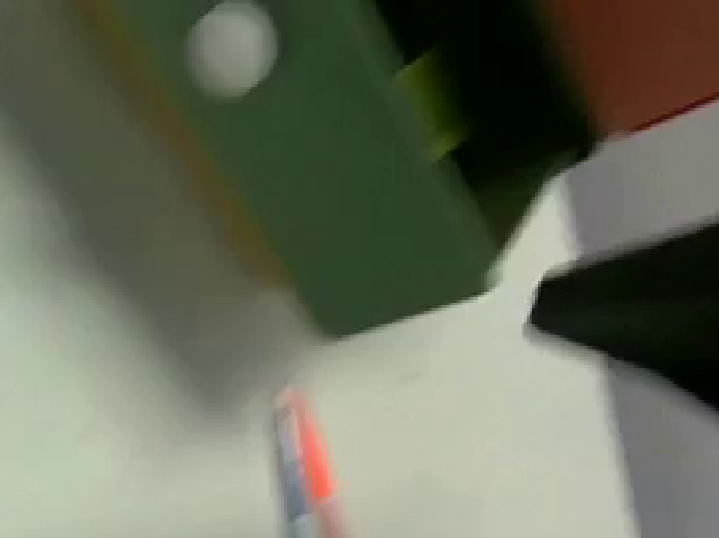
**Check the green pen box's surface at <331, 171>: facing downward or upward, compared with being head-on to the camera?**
Down.

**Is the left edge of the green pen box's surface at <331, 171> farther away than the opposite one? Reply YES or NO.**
YES

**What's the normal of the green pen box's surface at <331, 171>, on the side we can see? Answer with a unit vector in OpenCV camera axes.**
[-0.40, 0.51, -0.76]

